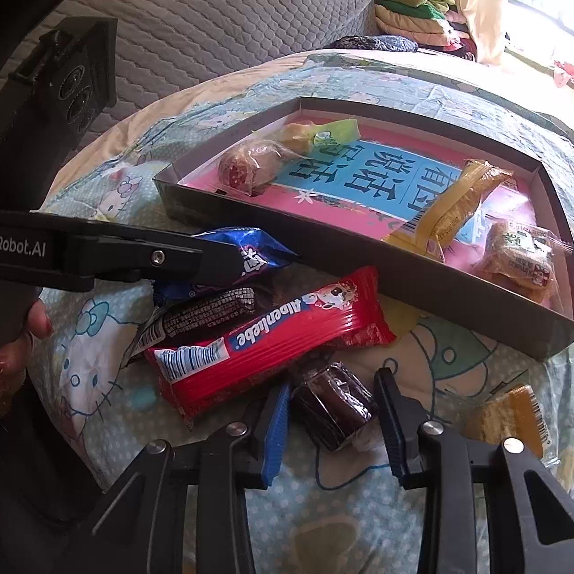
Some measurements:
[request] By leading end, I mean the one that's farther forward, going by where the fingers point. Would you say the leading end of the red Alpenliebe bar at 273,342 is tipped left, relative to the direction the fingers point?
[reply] no
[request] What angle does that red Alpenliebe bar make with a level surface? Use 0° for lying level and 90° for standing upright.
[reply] 6 deg
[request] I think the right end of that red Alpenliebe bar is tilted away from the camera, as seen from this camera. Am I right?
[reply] yes
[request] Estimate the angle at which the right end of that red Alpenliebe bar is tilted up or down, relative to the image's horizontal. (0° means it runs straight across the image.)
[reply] 25 deg up
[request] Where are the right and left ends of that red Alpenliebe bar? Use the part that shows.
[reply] 385,289 and 162,394
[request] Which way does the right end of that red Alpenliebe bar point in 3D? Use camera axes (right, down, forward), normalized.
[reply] [0.89, -0.37, 0.25]
